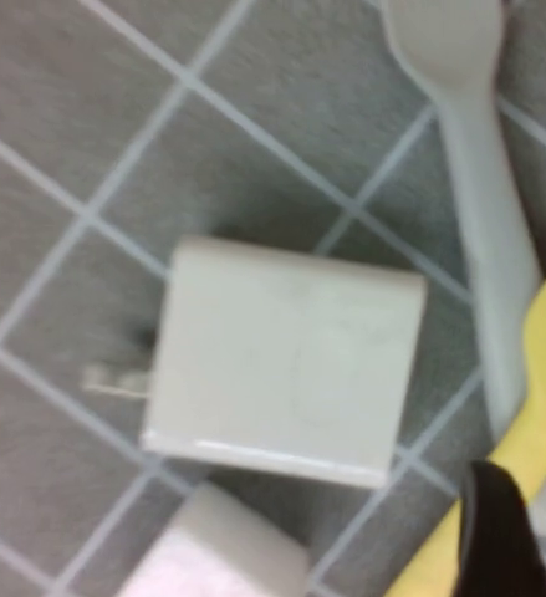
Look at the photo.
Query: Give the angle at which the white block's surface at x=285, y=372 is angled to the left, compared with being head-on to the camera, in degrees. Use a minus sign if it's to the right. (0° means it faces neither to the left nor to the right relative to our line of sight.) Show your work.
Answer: Normal (right, down, forward): (-0.05, 0.05, -1.00)
Result: 2
